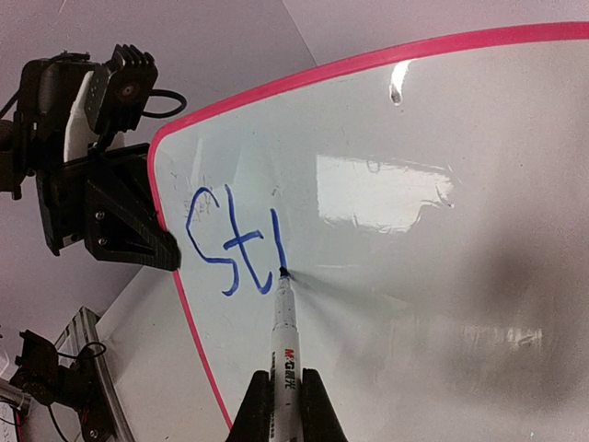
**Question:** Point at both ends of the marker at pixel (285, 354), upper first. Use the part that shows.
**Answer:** (283, 267) and (286, 441)

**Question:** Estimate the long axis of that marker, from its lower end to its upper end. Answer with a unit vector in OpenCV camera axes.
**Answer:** x=-0.04, y=-0.44, z=0.90

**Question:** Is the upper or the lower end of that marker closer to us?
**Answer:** lower

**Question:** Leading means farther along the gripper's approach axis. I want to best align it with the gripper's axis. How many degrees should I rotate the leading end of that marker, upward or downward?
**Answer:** 0°

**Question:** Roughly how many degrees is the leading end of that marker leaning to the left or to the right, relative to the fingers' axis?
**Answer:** 1° left

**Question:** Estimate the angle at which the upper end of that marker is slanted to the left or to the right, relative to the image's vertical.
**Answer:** 1° left

